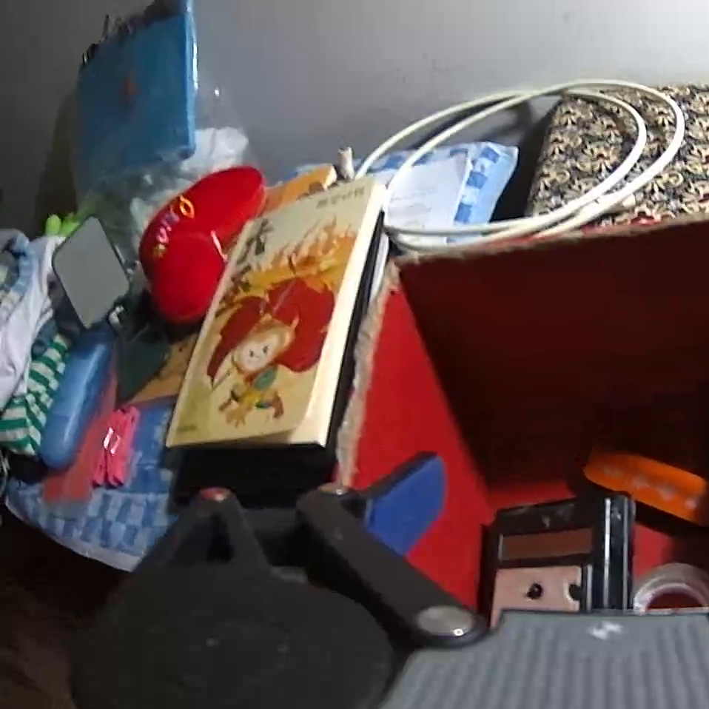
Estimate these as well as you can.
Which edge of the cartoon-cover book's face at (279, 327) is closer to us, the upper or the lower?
The lower edge
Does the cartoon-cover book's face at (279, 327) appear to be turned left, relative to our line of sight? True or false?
True
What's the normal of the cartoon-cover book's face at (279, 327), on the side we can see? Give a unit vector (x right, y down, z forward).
(-0.54, -0.52, -0.66)
